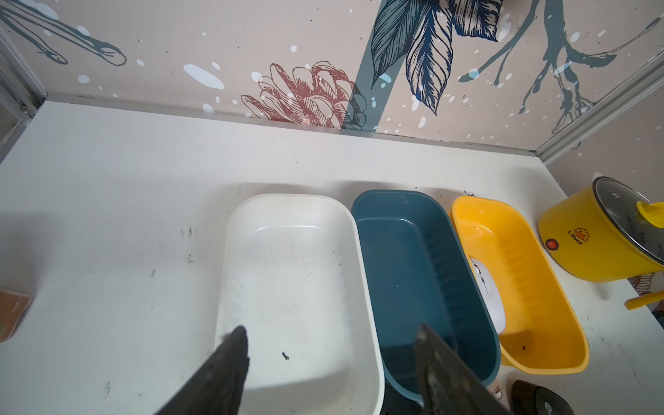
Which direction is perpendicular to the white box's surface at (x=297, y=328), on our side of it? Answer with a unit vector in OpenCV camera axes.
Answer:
x=0.24, y=-0.51, z=-0.83
